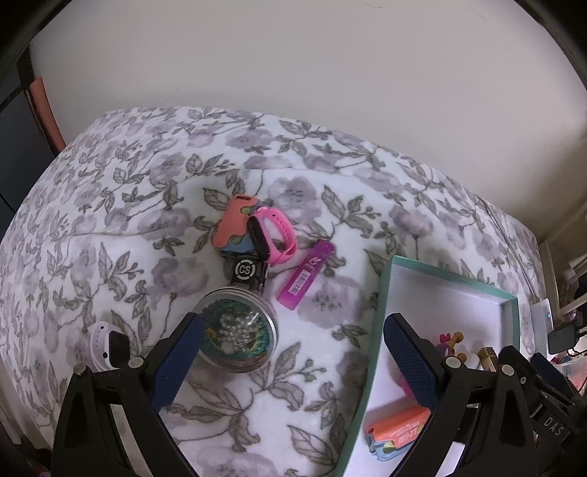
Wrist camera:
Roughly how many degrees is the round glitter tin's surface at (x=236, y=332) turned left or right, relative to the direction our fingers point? 5° right.
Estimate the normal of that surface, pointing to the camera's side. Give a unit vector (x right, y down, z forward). (0.10, -0.14, -0.99)
